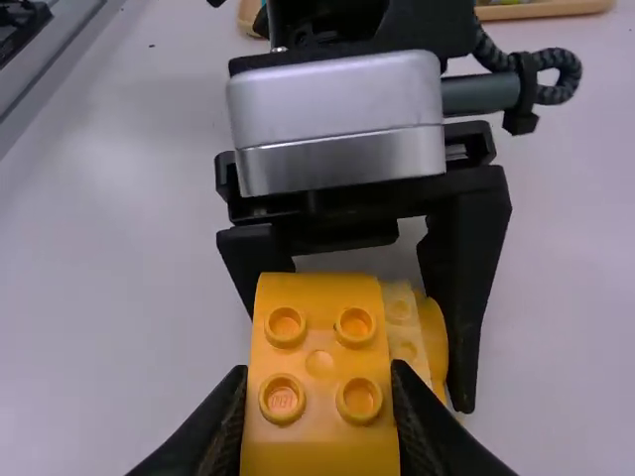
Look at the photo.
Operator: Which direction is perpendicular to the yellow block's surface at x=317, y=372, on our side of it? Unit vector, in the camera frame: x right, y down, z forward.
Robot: [0.03, -0.60, -0.80]
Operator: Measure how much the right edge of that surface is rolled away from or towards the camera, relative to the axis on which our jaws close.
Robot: away by 2°
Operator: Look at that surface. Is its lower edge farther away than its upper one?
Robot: no
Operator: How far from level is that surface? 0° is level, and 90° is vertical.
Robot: 6°
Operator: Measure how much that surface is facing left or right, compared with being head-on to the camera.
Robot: right by 2°
